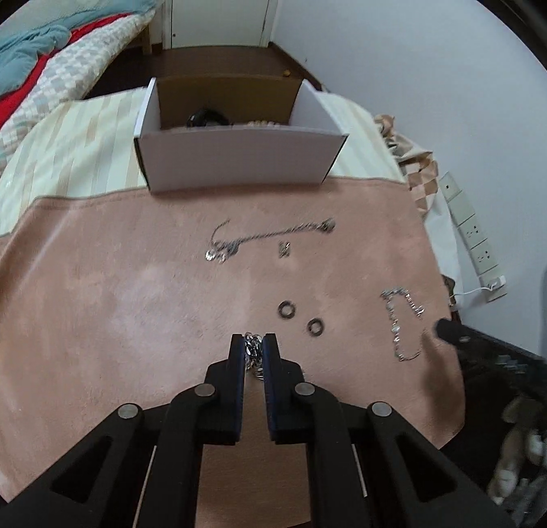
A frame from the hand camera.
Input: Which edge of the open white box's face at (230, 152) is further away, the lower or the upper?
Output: Lower
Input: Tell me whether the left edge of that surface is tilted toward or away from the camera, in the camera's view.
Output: Toward
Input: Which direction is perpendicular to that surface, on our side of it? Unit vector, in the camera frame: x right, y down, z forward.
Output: x=0.21, y=0.91, z=-0.37
